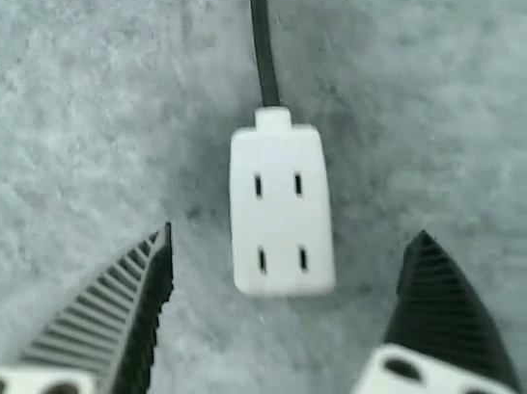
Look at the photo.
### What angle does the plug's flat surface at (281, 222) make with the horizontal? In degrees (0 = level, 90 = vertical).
5°

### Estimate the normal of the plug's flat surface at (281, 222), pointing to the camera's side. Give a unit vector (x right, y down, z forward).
[-0.02, -0.03, -1.00]

